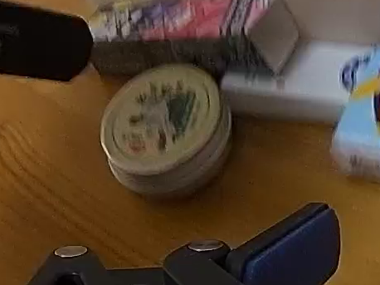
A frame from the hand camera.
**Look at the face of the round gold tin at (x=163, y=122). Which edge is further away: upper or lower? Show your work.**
Normal (right, down, forward): [-0.35, -0.60, -0.72]
Result: upper

